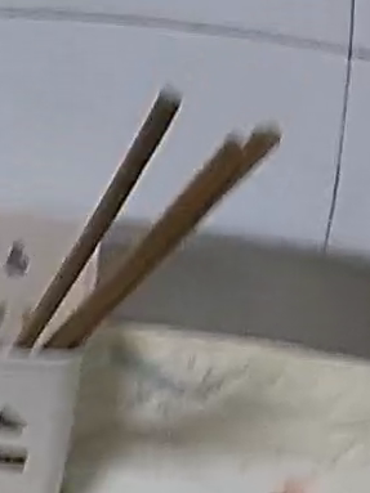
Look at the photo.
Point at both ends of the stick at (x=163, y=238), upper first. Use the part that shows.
(x=267, y=119) and (x=53, y=354)

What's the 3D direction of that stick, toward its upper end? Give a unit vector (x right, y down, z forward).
[0.61, -0.61, -0.50]

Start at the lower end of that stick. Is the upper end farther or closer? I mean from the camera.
closer

